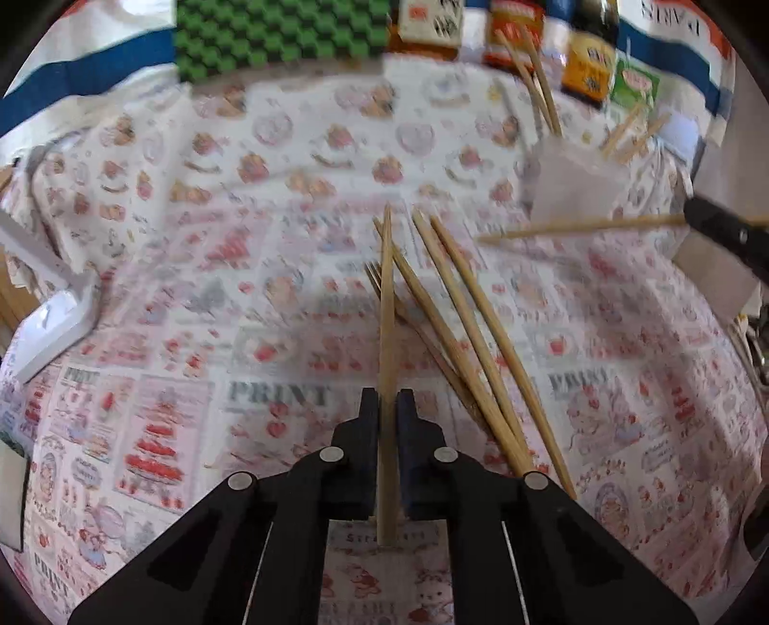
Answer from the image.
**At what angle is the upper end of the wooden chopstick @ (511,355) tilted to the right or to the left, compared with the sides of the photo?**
left by 26°

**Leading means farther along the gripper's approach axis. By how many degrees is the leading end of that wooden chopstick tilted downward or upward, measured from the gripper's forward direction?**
up by 35°

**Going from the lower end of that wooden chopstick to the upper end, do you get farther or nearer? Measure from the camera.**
farther

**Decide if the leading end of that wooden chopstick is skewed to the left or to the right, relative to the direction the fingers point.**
left

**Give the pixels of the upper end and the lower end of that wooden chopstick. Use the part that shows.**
(431,217) and (571,501)

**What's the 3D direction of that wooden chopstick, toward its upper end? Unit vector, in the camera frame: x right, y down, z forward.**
(-0.21, -0.74, 0.64)

